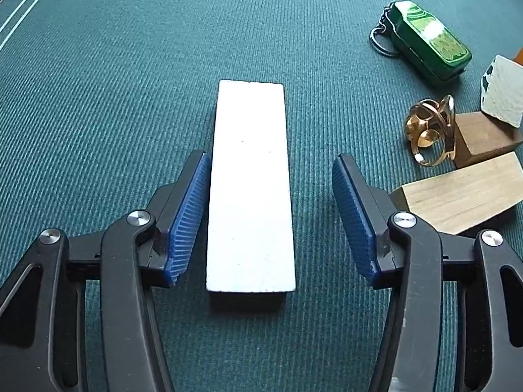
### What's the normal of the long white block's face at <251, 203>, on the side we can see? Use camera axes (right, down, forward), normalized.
[0.09, -0.33, -0.94]

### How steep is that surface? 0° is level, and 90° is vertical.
2°

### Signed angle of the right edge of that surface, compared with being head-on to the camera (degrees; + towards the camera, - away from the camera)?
-4

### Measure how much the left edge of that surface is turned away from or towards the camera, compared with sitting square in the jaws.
towards by 6°

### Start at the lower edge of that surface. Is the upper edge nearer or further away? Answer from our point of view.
further away

